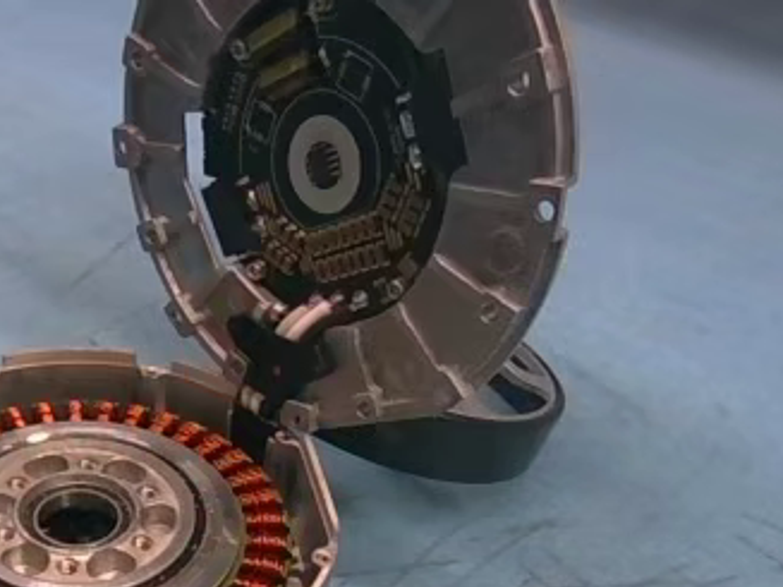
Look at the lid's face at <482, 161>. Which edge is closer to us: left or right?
right

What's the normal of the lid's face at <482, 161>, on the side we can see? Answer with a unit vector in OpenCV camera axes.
x=-0.63, y=0.19, z=-0.76

